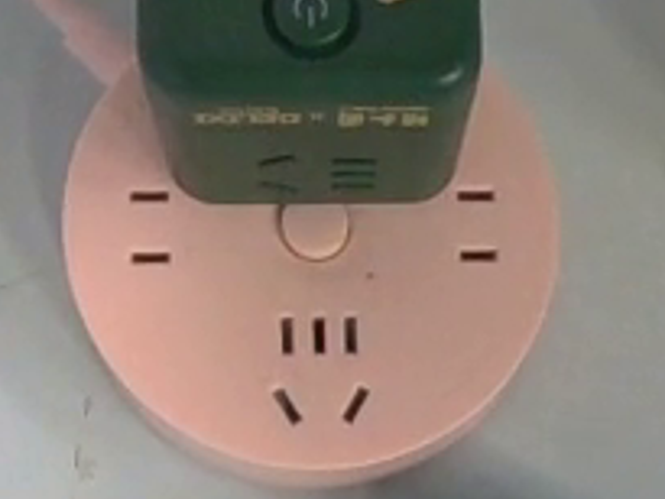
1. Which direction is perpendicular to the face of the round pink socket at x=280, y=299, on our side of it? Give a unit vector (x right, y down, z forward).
(0.04, -0.28, -0.96)
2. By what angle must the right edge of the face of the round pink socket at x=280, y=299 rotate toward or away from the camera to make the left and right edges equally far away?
0 degrees.
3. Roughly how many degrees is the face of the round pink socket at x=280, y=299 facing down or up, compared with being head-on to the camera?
14 degrees up.
